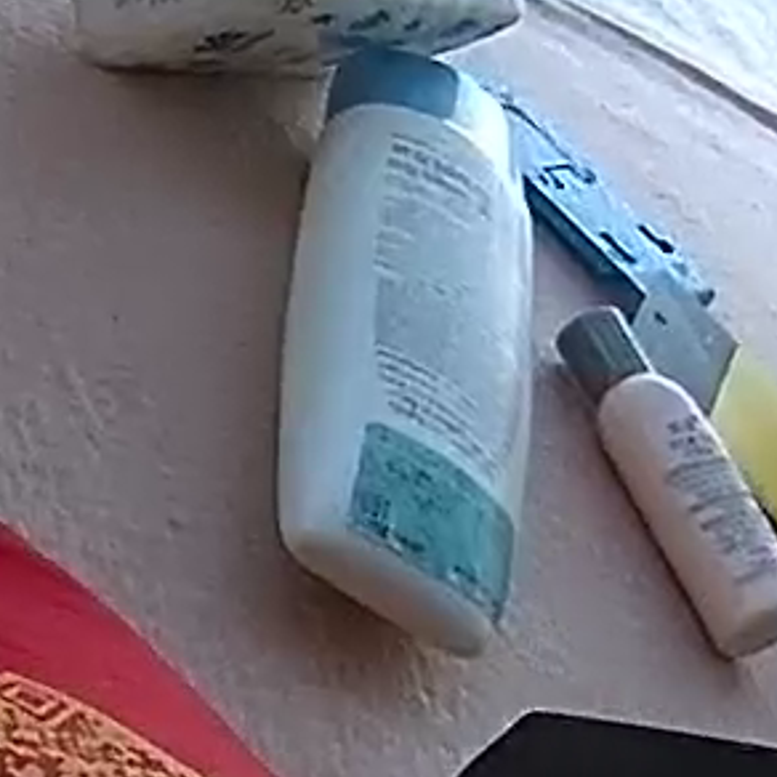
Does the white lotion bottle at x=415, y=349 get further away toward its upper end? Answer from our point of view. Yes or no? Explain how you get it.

Ends: upper x=418, y=52; lower x=400, y=648
Axis, lower to upper (right, down, forward): [0.05, -0.69, 0.72]
Result: Yes

